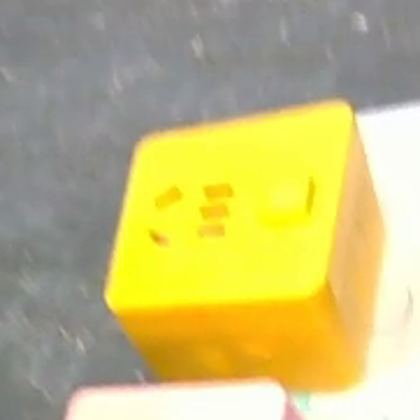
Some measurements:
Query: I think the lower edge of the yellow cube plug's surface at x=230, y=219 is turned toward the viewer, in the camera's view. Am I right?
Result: Yep
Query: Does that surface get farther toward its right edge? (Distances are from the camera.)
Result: Nope
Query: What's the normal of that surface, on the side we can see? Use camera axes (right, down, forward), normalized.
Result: [-0.28, -0.57, -0.77]
